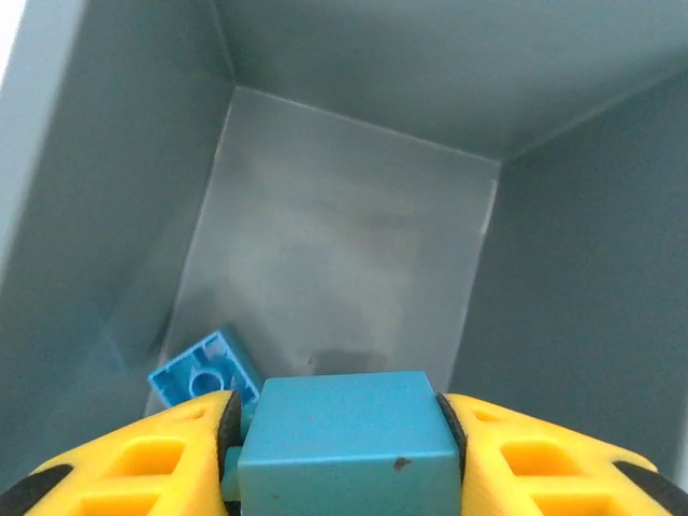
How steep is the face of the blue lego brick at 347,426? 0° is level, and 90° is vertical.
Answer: 78 deg.
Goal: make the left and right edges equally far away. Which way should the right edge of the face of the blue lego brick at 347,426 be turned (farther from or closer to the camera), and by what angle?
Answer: 0 deg.
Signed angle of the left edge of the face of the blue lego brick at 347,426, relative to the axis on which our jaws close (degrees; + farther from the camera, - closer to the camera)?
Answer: 0
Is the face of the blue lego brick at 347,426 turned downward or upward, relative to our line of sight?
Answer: Upward.
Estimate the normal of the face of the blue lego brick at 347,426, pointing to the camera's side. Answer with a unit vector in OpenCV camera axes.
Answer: x=0.00, y=-0.98, z=-0.18
